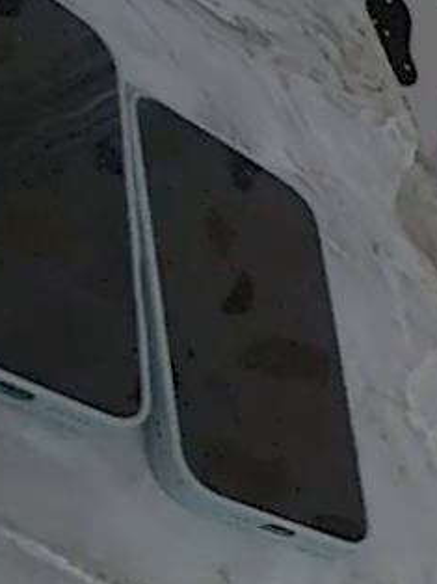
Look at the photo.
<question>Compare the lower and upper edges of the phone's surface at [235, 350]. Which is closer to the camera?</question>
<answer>the lower edge</answer>
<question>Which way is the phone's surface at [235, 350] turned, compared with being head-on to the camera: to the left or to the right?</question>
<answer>to the right</answer>
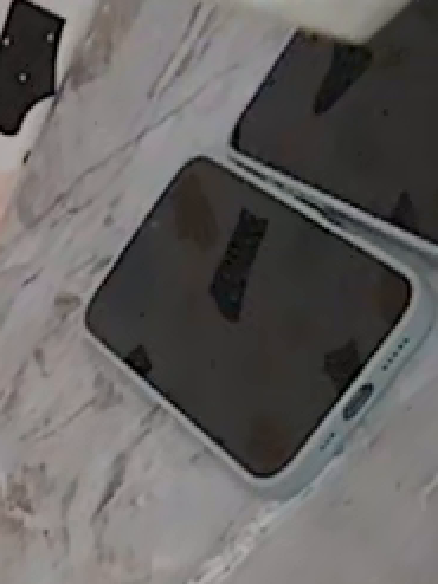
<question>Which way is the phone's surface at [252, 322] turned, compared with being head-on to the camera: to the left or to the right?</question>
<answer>to the left</answer>
